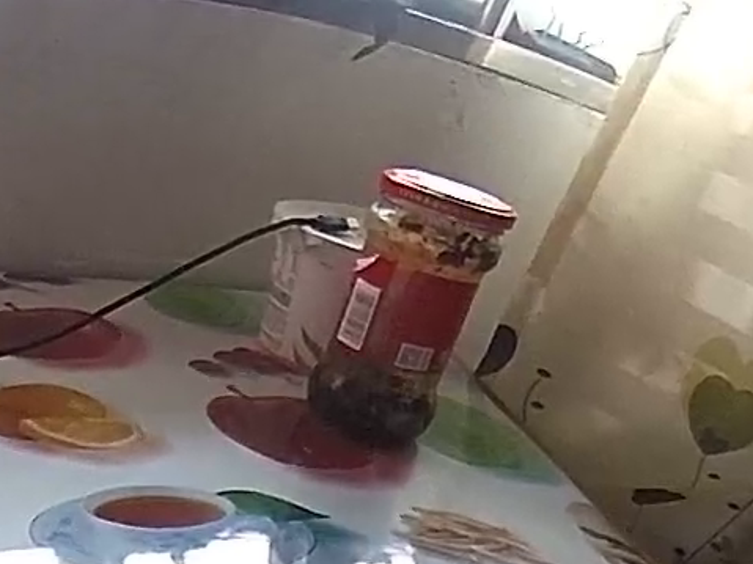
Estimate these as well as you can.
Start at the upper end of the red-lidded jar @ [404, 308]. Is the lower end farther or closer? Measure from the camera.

farther

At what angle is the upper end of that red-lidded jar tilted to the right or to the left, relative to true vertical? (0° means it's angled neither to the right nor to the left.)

0 degrees

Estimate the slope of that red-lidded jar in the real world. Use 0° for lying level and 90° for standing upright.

89 degrees

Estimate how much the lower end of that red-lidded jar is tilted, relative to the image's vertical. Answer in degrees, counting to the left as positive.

21

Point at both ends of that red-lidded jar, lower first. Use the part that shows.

[356, 438] and [456, 181]

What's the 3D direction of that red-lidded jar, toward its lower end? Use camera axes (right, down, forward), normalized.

(-0.31, 0.92, 0.22)

